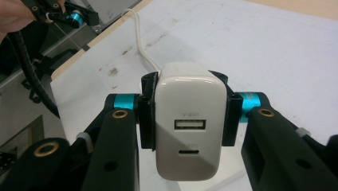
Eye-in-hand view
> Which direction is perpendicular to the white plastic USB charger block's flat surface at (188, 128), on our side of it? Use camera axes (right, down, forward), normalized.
x=-0.01, y=0.28, z=-0.96
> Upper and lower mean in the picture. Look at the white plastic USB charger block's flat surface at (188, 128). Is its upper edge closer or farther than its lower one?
closer
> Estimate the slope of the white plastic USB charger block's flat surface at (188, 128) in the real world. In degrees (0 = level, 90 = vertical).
53 degrees
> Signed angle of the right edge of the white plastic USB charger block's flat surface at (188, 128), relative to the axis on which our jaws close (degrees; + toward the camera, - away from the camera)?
1
